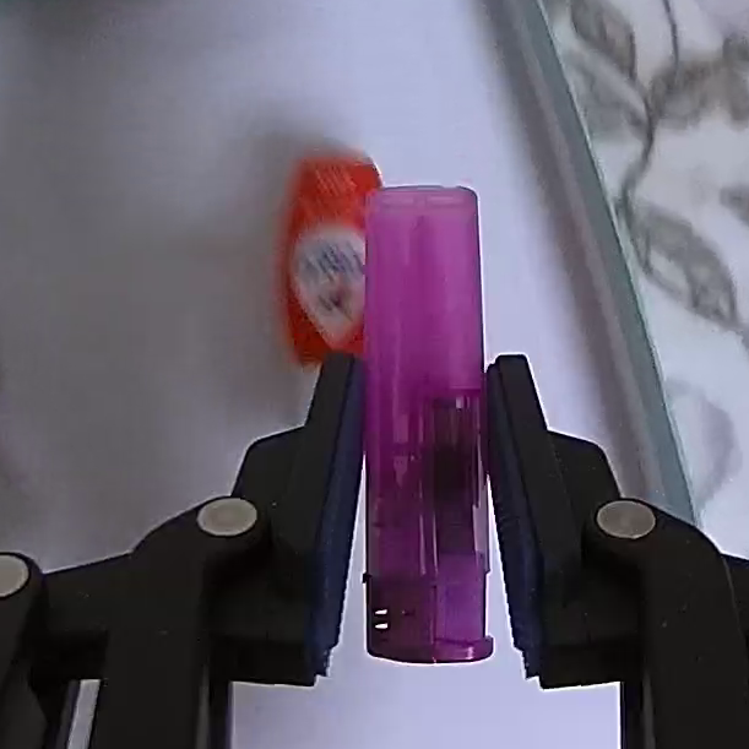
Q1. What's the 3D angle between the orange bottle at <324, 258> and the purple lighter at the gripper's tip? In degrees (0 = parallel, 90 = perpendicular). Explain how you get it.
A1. Ends: lower <317, 366>; upper <332, 151>
Axis, upper to lower (right, down, forward): x=-0.05, y=0.99, z=-0.10
Other ends: upper <415, 187>; lower <434, 662>
Other axis, lower to upper: x=-0.02, y=-1.00, z=0.09
Result: 4 degrees

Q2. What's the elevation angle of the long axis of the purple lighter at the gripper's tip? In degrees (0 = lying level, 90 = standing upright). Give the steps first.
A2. Ends: upper <415, 187>; lower <434, 662>
Axis, lower to upper (right, down, forward): x=-0.02, y=-1.00, z=0.09
Up: x=-0.08, y=-0.11, z=-0.99
Result: 1 degree

